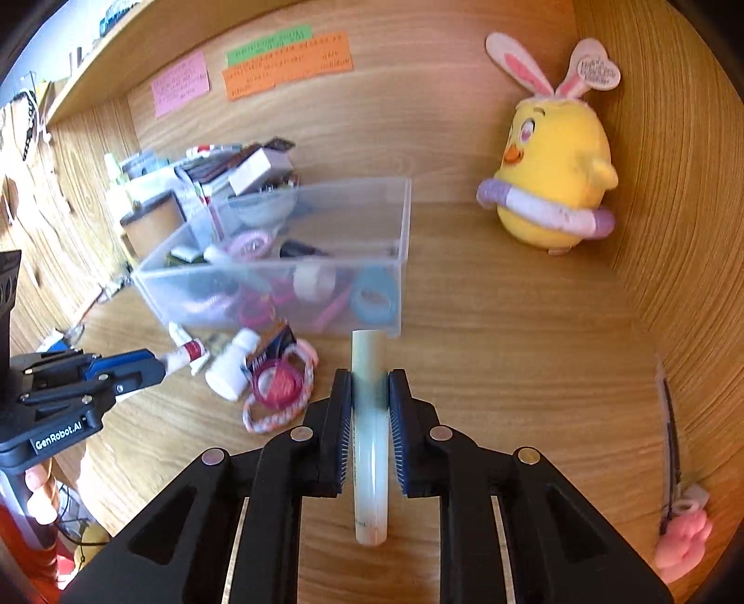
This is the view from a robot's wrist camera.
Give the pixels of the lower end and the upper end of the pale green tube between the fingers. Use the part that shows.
(373,546) and (369,329)
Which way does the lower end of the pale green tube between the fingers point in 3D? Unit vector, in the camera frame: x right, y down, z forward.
x=0.02, y=0.99, z=-0.16
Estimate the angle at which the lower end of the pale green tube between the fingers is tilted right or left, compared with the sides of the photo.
right by 1 degree
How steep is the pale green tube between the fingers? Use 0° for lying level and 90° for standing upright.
40 degrees
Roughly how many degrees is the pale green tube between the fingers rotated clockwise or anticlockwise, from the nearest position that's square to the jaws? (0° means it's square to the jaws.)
anticlockwise by 1 degree
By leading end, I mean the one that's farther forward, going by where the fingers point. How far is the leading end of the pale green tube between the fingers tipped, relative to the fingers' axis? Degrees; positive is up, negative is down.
67
